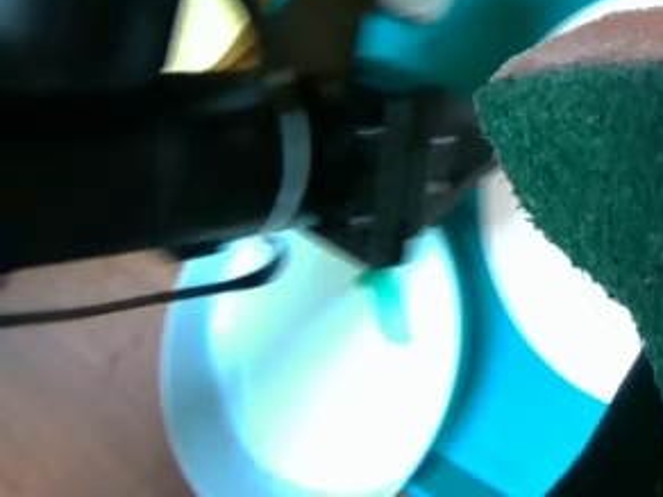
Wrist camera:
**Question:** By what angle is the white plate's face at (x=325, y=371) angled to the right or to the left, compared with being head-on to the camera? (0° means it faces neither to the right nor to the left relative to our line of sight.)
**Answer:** 46 deg to the left.

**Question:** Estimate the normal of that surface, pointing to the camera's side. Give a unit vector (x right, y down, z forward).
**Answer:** [-0.72, 0.01, -0.69]

